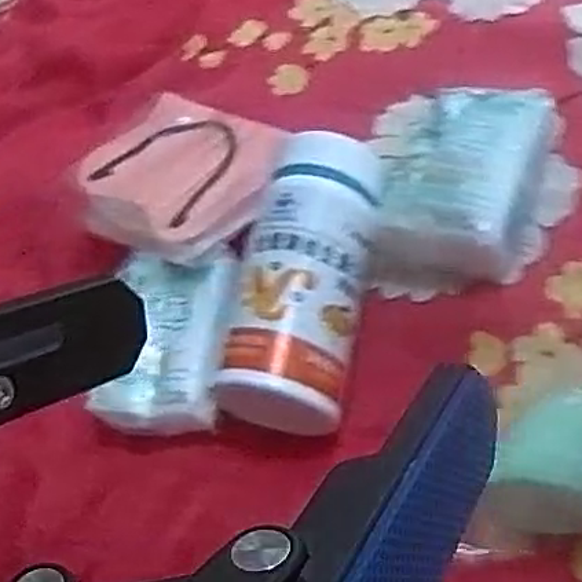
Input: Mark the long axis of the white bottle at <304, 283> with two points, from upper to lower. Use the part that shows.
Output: <340, 134> and <277, 433>
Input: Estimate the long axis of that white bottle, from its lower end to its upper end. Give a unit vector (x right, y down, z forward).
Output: [0.22, -0.89, 0.41]
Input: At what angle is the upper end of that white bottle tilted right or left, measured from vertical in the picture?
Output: right by 12 degrees
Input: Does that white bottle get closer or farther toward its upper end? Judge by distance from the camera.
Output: farther
